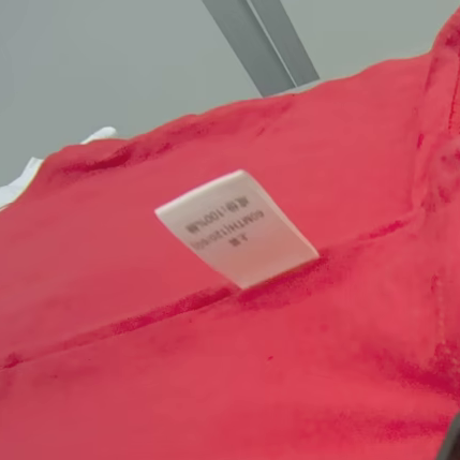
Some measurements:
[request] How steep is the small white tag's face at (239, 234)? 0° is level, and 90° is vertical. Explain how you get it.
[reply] Normal (right, down, forward): x=0.11, y=0.66, z=-0.75
Up: x=-0.54, y=-0.71, z=-0.46
Result: 80 degrees
